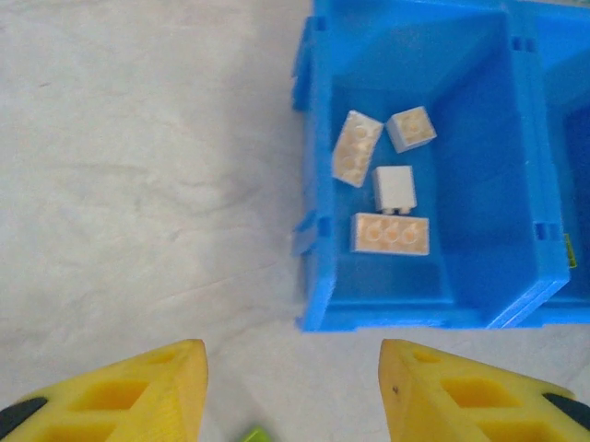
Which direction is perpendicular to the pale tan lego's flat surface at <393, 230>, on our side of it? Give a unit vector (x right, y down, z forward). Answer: [0.10, -0.14, -0.98]
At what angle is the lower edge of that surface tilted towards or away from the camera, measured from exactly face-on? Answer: towards by 7 degrees
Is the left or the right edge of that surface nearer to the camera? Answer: left
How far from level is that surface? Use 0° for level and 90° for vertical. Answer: 3 degrees
